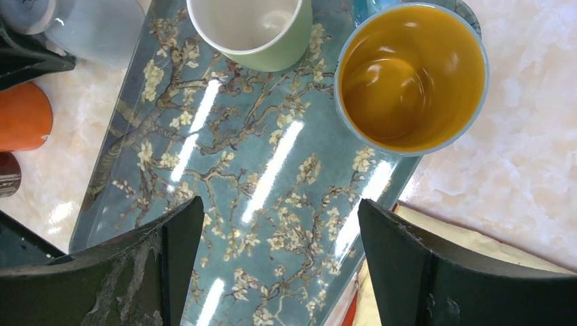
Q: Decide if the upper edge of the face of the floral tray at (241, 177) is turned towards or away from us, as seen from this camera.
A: Towards us.
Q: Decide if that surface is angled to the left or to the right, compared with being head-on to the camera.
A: To the left.
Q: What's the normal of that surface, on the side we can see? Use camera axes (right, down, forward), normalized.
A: x=-0.20, y=0.11, z=-0.97
